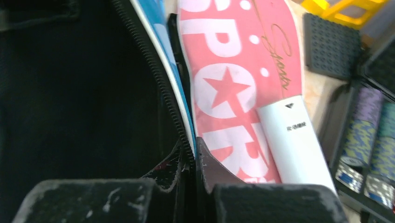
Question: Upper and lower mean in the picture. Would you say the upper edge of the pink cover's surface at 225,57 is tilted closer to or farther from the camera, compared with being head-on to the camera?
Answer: Farther from the camera.

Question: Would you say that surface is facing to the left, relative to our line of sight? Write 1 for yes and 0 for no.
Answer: 0

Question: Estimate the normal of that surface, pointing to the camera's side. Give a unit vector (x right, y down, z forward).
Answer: x=0.22, y=-0.26, z=-0.94

